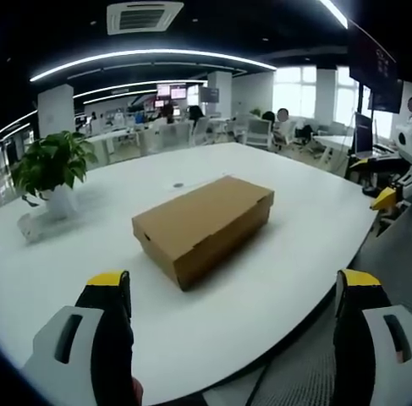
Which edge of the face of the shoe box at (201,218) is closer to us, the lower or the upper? Lower.
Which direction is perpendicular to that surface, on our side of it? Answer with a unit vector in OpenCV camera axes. x=-0.05, y=-0.86, z=-0.51
